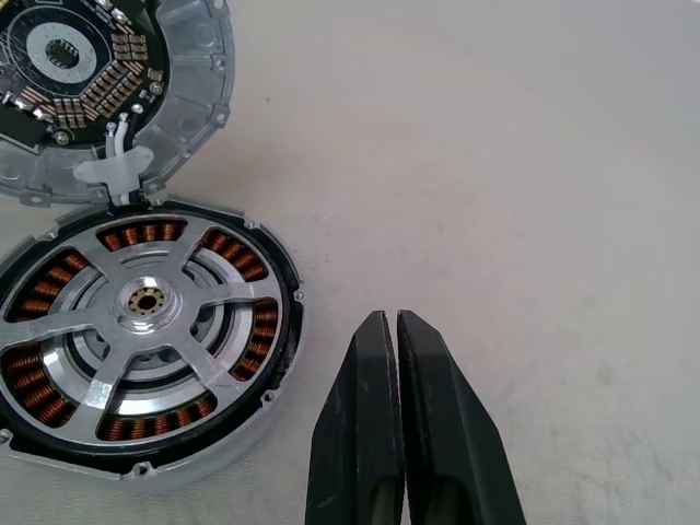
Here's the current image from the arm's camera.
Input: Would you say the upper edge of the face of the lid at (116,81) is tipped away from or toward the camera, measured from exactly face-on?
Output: Toward.
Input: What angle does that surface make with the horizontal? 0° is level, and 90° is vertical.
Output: 74 degrees.
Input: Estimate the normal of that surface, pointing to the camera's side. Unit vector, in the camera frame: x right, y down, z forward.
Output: x=0.42, y=0.58, z=-0.69
